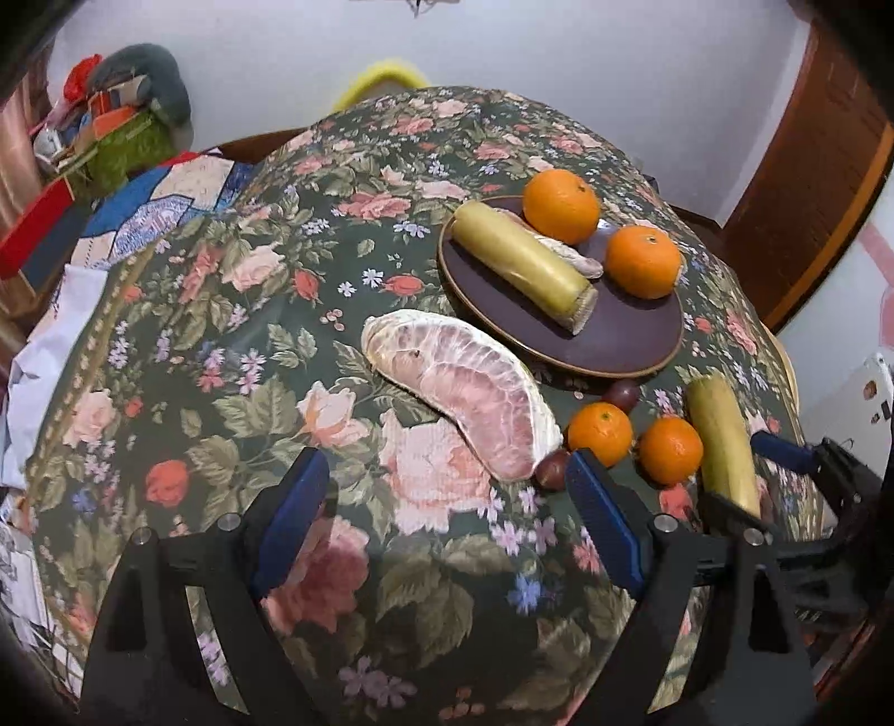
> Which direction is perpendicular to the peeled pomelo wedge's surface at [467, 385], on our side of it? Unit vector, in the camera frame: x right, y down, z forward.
x=0.00, y=-0.36, z=-0.93
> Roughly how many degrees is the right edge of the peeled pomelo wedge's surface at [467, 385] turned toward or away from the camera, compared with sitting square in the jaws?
0 deg
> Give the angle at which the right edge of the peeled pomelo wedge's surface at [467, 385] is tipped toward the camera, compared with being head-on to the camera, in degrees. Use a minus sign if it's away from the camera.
-4
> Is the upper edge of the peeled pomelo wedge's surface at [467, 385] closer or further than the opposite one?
further
